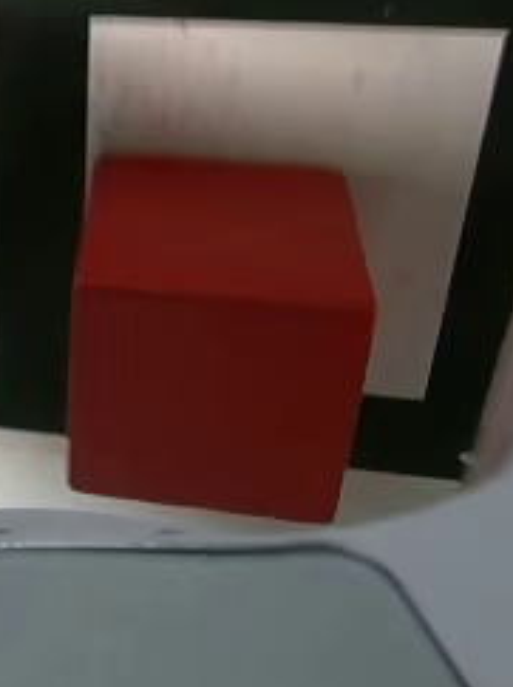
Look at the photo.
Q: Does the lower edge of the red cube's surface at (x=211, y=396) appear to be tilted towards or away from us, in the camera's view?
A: away from us
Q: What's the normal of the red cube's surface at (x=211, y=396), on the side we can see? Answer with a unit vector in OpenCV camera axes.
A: x=0.03, y=0.60, z=-0.80
